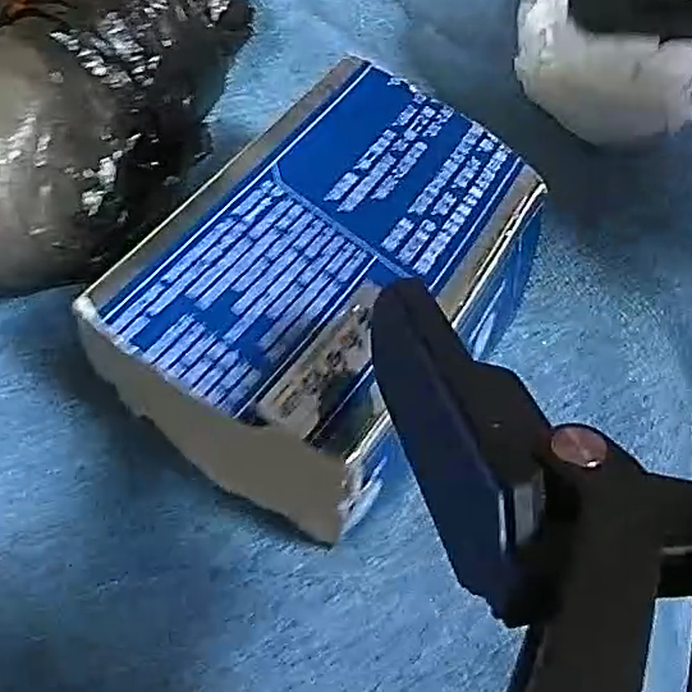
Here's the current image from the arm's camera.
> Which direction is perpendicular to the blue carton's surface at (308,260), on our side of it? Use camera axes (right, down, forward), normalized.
[0.19, -0.38, -0.91]
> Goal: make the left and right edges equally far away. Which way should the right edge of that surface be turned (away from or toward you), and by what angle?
Turn it 10° toward me
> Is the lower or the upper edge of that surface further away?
The upper edge
